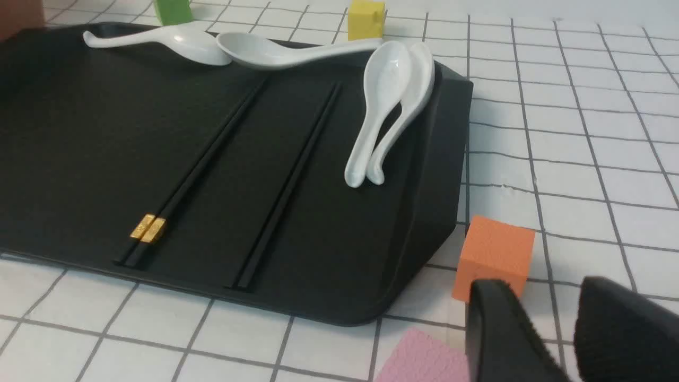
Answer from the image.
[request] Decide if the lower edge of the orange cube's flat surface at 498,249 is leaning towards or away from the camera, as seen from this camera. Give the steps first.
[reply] Normal (right, down, forward): [-0.16, -0.72, -0.67]
Result: Towards.
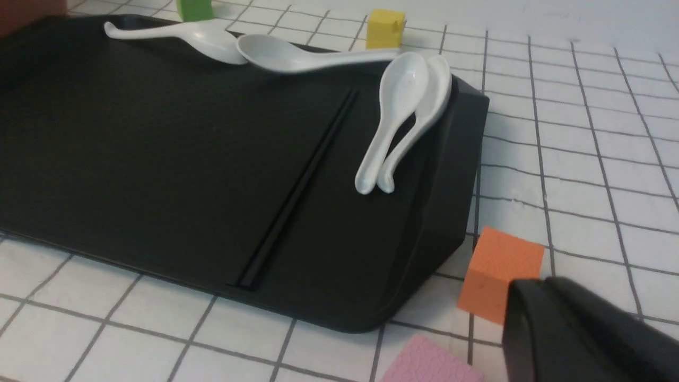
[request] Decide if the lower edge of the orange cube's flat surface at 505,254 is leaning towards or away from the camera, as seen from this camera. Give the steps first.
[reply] Normal (right, down, forward): [-0.06, -0.70, -0.71]
Result: Towards.
